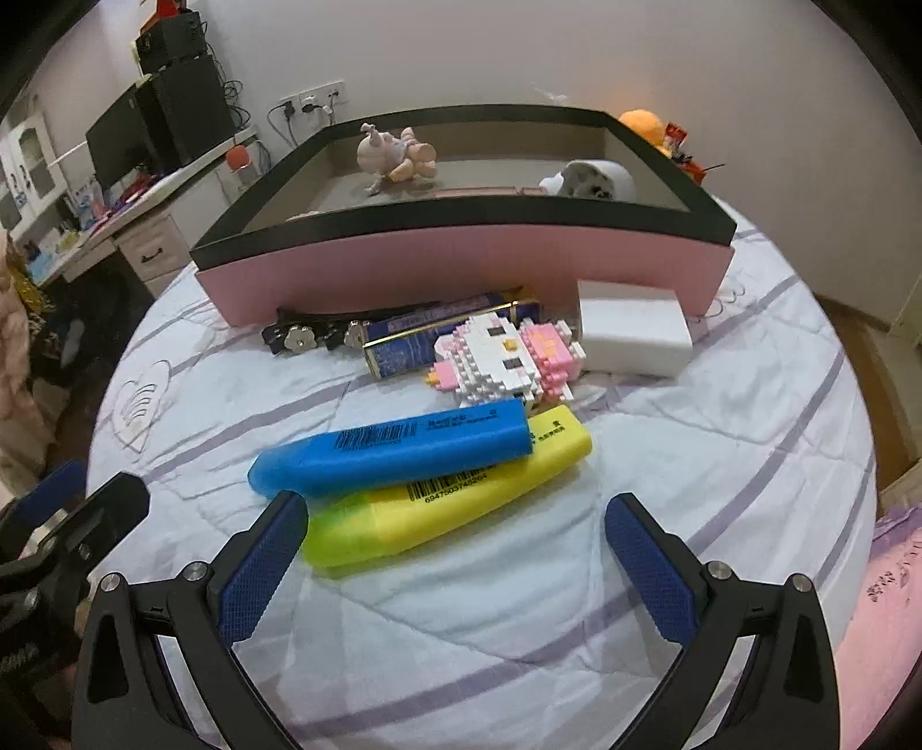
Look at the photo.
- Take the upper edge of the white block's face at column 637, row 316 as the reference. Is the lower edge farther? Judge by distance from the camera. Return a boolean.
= False
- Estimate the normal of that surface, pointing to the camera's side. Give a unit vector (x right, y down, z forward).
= x=-0.12, y=-0.59, z=-0.80
